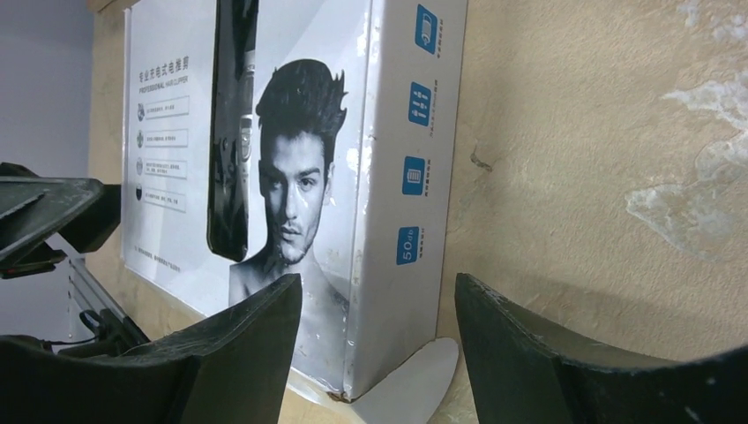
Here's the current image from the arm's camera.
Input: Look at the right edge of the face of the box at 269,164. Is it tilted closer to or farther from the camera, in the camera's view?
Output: closer
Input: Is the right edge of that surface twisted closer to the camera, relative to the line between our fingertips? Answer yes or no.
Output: yes
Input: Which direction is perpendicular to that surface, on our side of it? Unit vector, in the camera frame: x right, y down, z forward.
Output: (-0.66, 0.01, -0.76)
